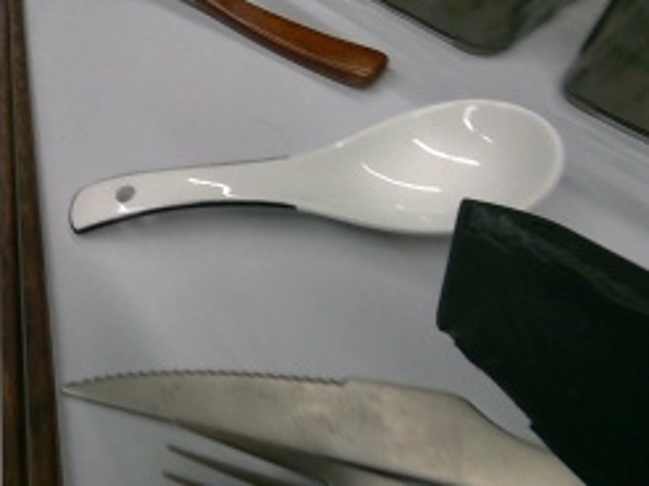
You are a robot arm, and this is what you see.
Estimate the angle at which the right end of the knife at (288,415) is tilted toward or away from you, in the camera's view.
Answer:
Away by 3 degrees
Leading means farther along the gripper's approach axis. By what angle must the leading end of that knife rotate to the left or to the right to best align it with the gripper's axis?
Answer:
Turn it right by 75 degrees
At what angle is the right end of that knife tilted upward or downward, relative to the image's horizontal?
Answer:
Down by 8 degrees
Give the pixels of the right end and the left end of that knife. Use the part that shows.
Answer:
(574,454) and (65,385)
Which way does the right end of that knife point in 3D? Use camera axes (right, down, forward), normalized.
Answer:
(0.99, 0.04, 0.10)
